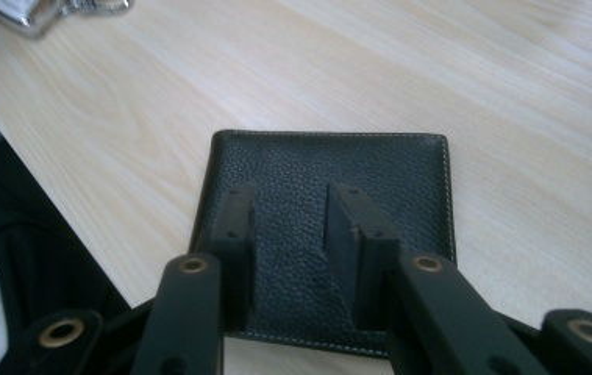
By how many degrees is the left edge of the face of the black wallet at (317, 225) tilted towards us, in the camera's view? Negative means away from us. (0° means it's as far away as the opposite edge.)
-1
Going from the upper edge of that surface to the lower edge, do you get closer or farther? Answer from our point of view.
closer
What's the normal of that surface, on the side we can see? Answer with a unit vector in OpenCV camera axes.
x=-0.07, y=-0.40, z=-0.91
